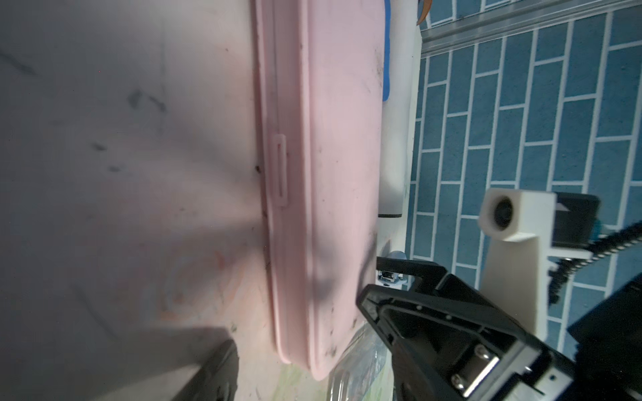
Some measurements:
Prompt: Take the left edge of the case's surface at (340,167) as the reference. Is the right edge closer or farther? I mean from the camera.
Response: Farther.

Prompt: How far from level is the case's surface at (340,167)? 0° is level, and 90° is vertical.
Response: 2 degrees.

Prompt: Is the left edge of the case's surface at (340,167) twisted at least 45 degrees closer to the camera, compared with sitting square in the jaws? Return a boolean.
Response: True

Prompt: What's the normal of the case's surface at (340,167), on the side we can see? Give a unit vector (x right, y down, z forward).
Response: x=0.86, y=0.06, z=-0.51

